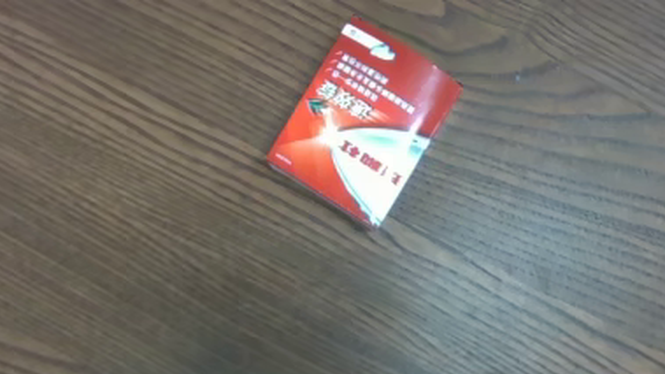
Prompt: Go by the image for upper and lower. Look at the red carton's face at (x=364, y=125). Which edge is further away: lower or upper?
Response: Upper.

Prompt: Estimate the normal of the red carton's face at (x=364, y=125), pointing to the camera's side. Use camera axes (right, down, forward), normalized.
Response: x=-0.04, y=-0.10, z=-0.99

